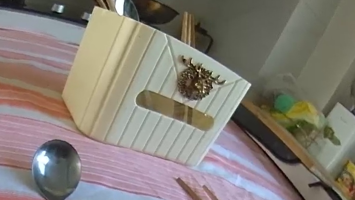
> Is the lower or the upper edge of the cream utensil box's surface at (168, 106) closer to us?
The upper edge
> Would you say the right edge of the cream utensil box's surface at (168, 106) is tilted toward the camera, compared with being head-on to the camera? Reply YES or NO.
NO
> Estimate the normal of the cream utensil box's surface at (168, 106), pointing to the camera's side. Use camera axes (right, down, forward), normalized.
[0.43, 0.42, -0.80]
